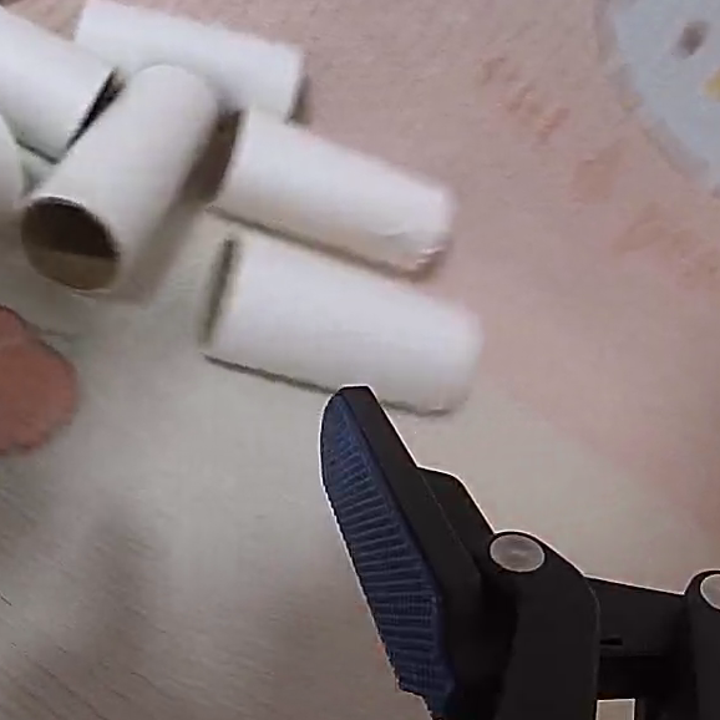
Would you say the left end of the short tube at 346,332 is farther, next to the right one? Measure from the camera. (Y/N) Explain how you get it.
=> Ends: left 217,290; right 475,373
Axis, right to left (right, down, forward): x=-0.87, y=-0.28, z=-0.41
Result: N
